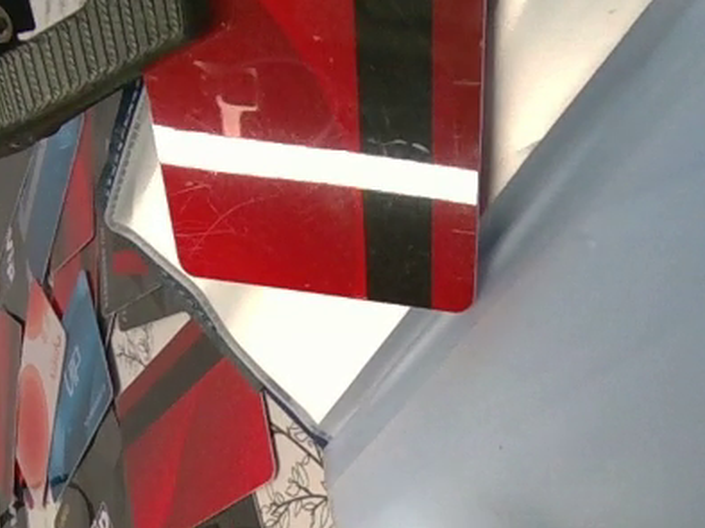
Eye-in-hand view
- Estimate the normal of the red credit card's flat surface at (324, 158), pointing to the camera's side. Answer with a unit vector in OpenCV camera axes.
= [-0.35, 0.28, -0.89]
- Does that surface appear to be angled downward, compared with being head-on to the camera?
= yes
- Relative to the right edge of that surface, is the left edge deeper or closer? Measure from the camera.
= deeper
